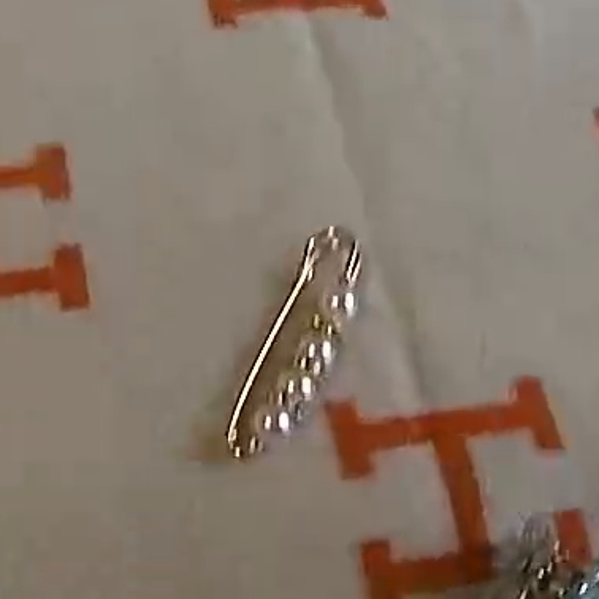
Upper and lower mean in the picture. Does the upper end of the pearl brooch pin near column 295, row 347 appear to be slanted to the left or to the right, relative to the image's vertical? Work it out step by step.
Ends: upper column 349, row 233; lower column 240, row 462
Result: To the right.
